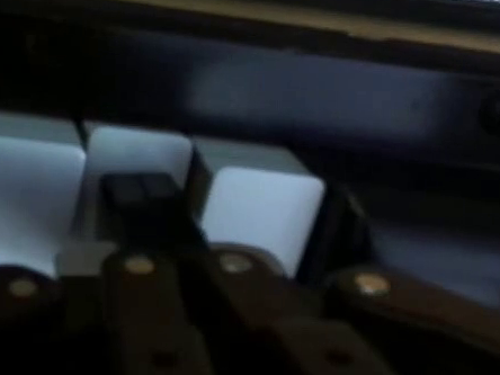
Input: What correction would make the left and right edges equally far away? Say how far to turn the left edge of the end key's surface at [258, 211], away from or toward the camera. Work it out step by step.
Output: Normal (right, down, forward): [0.29, 0.43, -0.85]
Result: turn it 20 deg away from the camera
